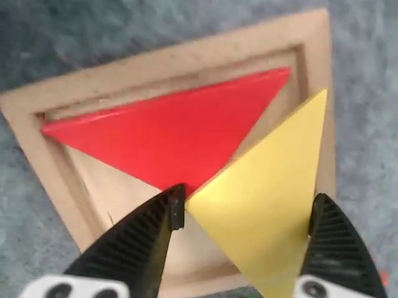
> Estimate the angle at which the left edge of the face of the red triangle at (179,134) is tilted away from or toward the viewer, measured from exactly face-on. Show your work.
Normal (right, down, forward): [0.08, 0.45, -0.89]
Result: toward the viewer by 1°
